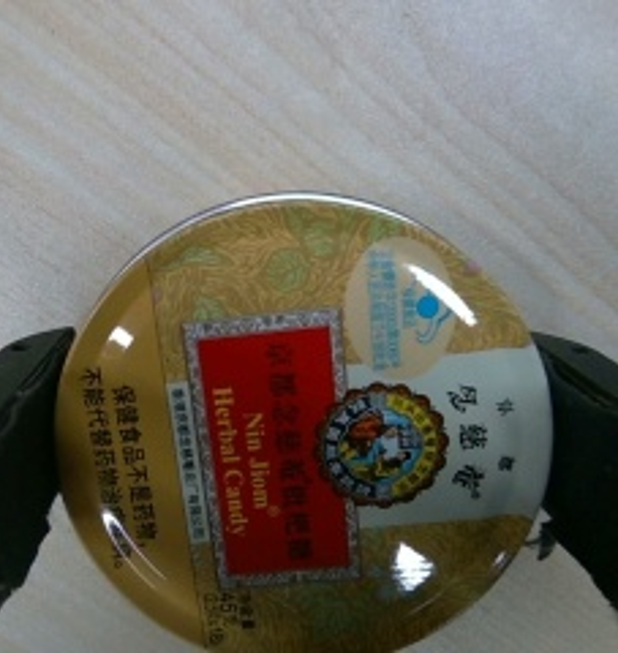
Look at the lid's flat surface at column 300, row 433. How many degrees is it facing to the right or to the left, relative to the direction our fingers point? to the left by 2°
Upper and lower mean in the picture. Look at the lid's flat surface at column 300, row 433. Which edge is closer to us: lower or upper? the upper edge
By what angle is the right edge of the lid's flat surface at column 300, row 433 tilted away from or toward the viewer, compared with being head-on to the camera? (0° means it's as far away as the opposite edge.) away from the viewer by 5°
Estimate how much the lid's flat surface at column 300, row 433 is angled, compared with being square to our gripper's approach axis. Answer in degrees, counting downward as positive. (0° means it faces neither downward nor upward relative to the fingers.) -8
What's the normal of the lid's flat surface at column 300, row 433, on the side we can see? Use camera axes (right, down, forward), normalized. x=0.09, y=0.16, z=-0.98
